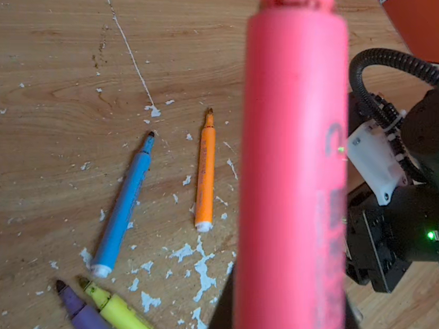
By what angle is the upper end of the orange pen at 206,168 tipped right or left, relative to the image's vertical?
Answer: right by 3 degrees
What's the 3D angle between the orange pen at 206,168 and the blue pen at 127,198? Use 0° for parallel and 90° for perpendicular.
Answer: 11 degrees
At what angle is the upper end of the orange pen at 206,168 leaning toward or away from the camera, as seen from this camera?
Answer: away from the camera by 25 degrees
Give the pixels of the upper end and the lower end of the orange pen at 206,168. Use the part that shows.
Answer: 209,108 and 203,232
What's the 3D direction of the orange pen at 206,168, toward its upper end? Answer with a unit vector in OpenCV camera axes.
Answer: [0.01, -0.91, 0.41]
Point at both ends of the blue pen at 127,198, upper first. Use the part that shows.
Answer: 153,131 and 97,276
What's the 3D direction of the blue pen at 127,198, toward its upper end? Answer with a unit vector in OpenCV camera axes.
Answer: [0.20, -0.86, 0.46]
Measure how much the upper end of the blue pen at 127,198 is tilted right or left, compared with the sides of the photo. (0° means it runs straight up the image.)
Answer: right by 21 degrees
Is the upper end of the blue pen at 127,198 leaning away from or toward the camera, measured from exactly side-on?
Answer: away from the camera
